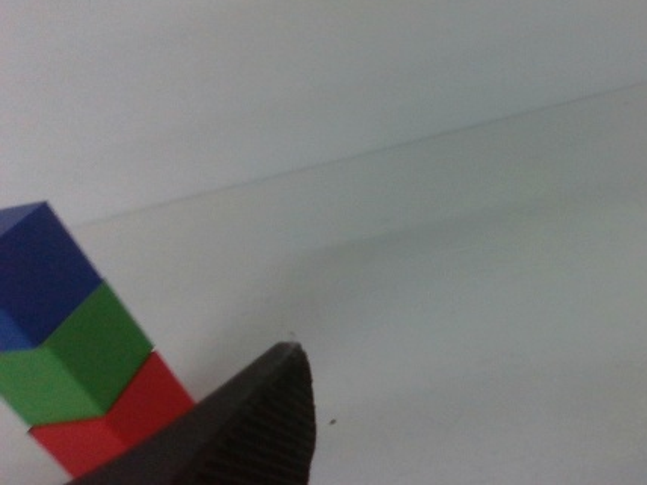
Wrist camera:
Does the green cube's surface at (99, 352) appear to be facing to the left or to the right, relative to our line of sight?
Right.
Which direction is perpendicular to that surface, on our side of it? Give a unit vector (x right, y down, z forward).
(0.86, -0.14, -0.48)
